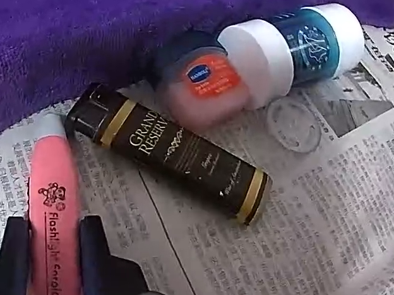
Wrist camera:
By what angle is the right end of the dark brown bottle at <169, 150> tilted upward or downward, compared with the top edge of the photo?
downward by 30°
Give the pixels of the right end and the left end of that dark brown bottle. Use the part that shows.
<261, 204> and <76, 97>
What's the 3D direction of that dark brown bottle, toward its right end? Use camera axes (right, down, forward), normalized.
(0.87, 0.49, 0.04)
